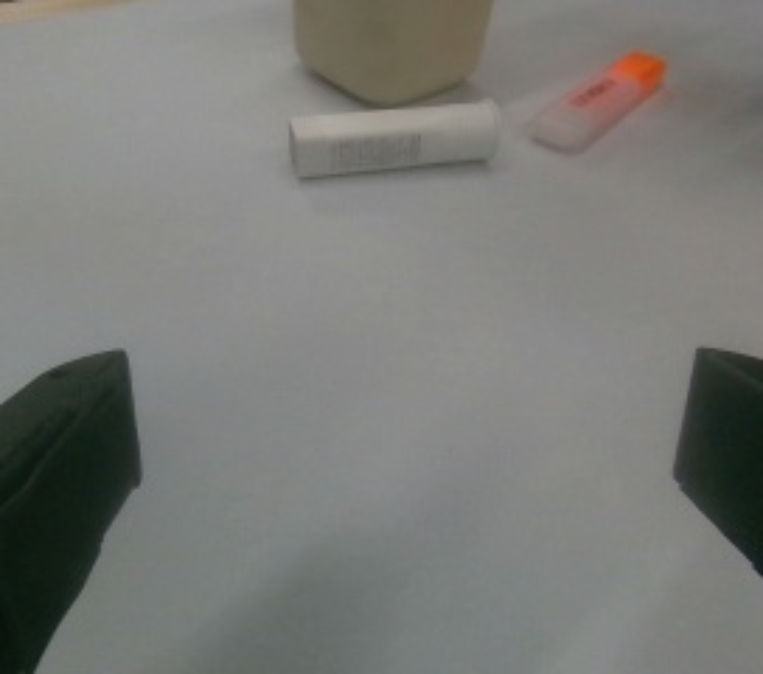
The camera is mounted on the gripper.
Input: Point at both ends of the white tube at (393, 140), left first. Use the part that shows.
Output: (291, 150) and (498, 131)
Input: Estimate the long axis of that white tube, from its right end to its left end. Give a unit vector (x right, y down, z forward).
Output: (-0.97, 0.14, -0.21)
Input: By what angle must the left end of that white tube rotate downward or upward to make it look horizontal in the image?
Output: Turn it 5 degrees upward
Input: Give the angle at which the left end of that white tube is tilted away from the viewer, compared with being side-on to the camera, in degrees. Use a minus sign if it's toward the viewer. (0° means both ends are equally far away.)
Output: -16
